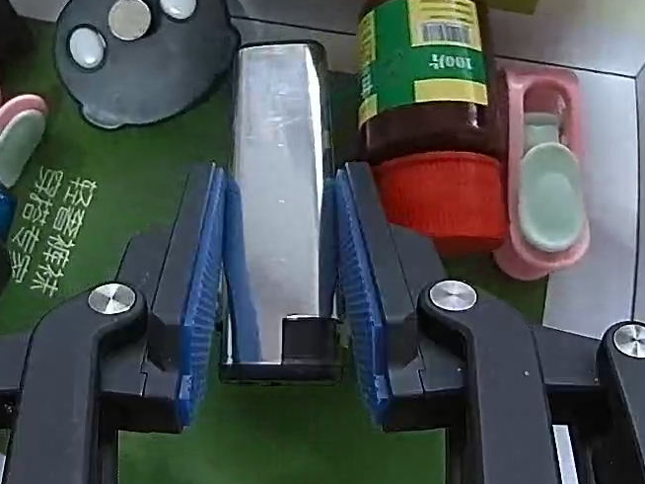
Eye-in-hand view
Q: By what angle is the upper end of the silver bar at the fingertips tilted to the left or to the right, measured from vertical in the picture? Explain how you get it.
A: Ends: upper 284,41; lower 281,382
Result: 1° to the right
